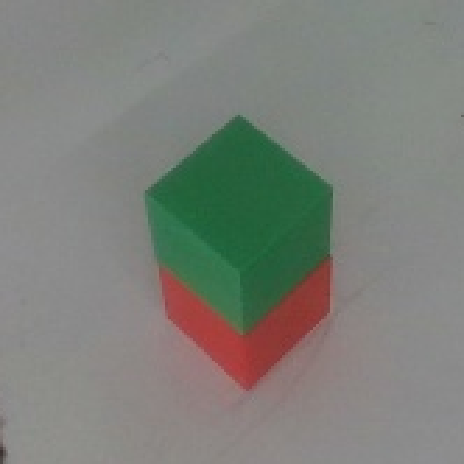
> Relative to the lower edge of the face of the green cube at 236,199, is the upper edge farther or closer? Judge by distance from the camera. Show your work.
Normal (right, down, forward): x=-0.02, y=-0.40, z=-0.92
Result: Farther
